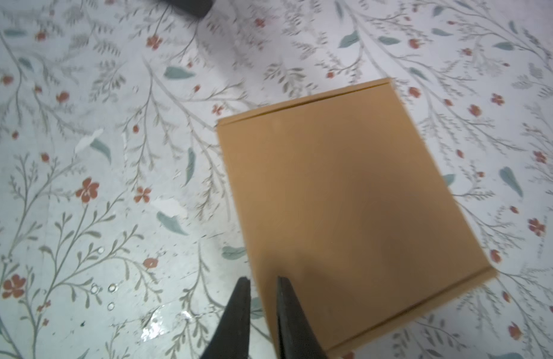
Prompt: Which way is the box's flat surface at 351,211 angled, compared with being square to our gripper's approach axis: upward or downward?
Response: up

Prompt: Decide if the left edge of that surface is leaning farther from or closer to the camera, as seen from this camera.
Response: closer

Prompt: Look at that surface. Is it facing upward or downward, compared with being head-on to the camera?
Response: up

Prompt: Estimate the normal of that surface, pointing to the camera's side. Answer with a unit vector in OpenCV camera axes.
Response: x=0.16, y=-0.26, z=-0.95

